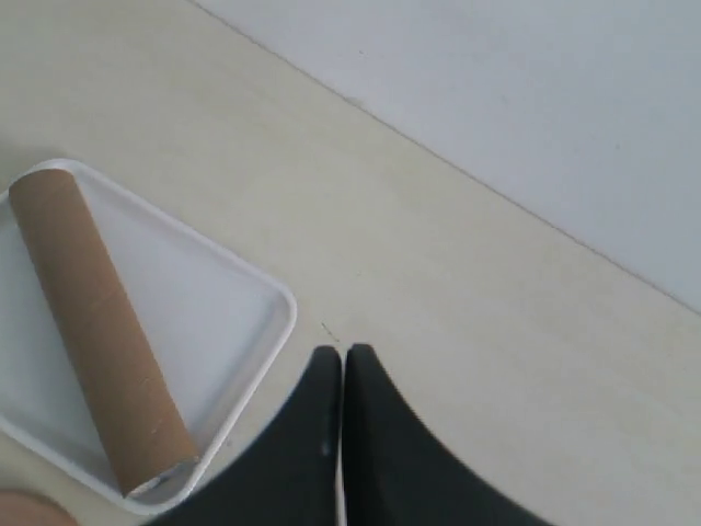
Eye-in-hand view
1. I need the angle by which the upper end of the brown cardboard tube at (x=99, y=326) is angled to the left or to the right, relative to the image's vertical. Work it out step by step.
Ends: upper (x=34, y=172); lower (x=162, y=478)
Result: Left by 23°.
